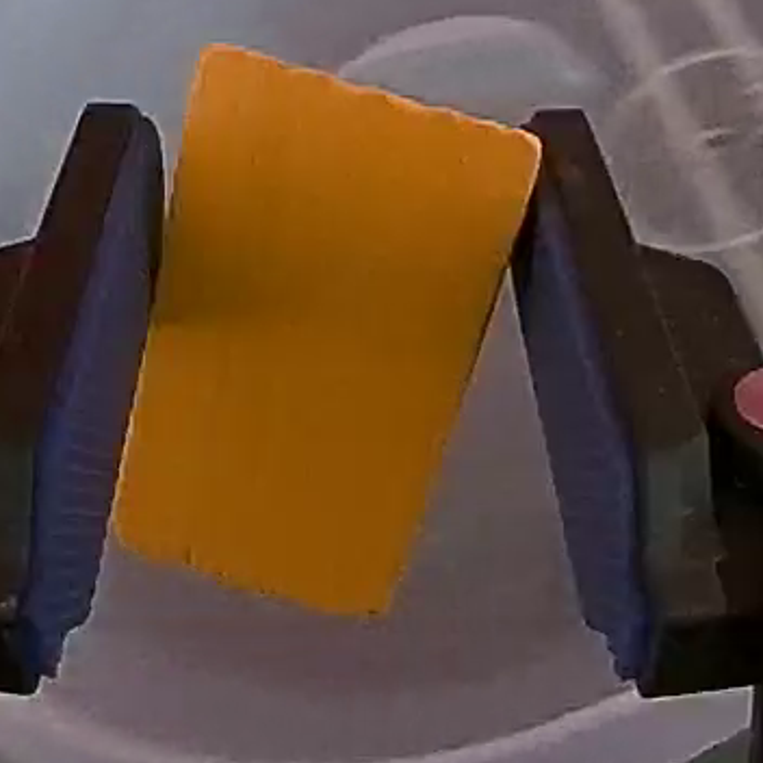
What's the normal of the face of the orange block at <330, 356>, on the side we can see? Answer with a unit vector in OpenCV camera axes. x=-0.11, y=0.47, z=-0.88
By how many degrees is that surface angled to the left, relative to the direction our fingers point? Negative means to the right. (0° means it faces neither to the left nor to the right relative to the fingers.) 9
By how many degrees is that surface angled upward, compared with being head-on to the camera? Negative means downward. -27
